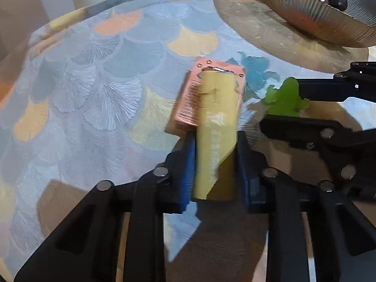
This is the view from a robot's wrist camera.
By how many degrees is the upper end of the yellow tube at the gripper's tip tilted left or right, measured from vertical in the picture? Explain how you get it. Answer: Ends: upper [218, 70]; lower [214, 200]
Result: 2 degrees right
